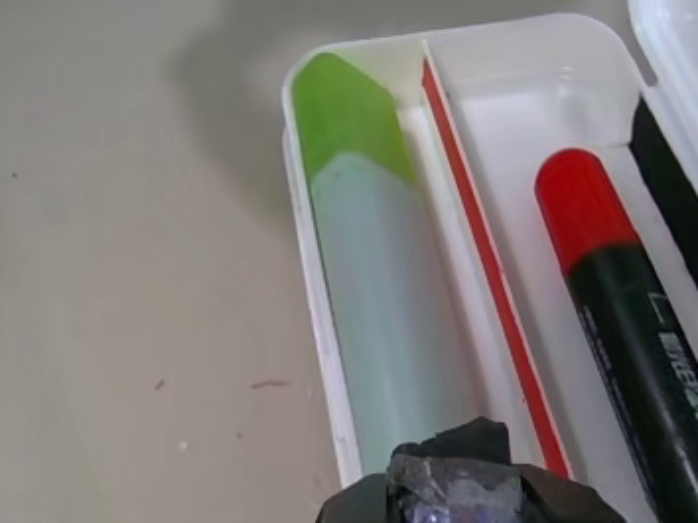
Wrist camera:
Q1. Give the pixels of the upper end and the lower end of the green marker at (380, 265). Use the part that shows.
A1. (329, 51) and (427, 459)

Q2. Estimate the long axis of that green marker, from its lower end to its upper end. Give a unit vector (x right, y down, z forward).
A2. [-0.17, -0.78, 0.61]

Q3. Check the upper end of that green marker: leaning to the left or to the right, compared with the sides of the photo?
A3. left

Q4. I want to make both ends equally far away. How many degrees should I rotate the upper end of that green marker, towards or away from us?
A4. turn it 40° towards us

